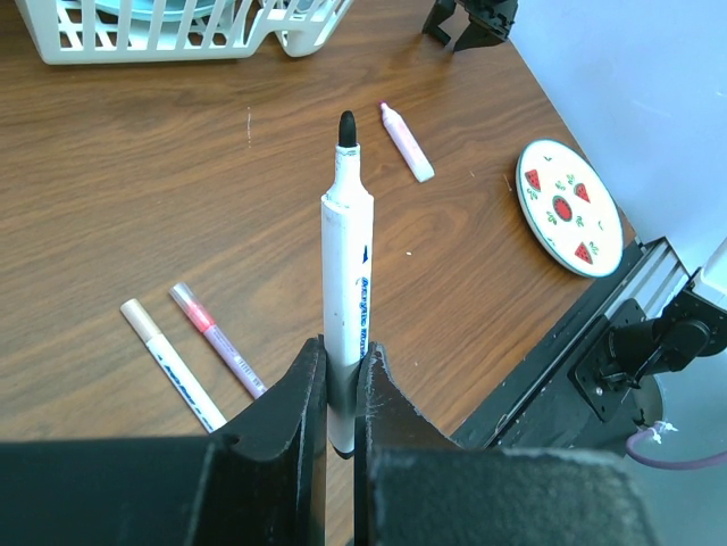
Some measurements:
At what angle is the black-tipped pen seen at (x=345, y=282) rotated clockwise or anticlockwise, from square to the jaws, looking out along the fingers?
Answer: 2° clockwise
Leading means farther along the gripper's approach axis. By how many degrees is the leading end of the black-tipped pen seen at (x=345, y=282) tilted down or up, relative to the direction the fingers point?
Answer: 70° up
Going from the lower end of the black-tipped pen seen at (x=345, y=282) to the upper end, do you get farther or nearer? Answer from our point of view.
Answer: Nearer
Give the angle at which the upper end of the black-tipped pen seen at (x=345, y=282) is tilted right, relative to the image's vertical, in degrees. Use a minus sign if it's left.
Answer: 1
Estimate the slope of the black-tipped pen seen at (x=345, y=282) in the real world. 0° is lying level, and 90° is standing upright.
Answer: 45°
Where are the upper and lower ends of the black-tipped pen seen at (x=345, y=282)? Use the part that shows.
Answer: (x=349, y=110) and (x=341, y=456)
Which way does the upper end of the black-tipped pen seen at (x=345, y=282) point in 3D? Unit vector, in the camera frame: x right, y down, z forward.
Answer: [0.04, -0.88, -0.47]
